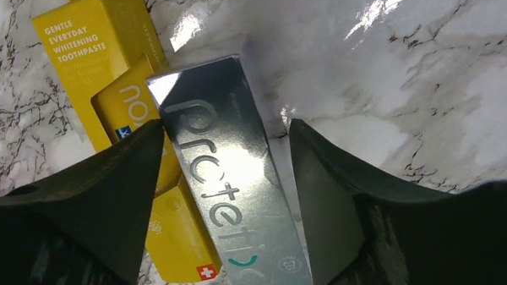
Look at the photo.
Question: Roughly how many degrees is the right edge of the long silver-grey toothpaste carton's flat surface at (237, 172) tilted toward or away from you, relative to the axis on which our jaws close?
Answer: Toward me by 5 degrees

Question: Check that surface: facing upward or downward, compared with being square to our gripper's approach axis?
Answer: Upward

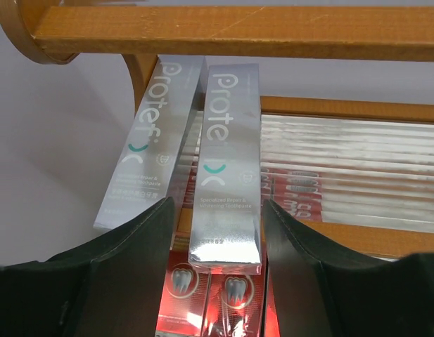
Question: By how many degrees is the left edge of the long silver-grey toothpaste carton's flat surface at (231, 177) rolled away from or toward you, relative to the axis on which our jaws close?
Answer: Away from me by 3 degrees

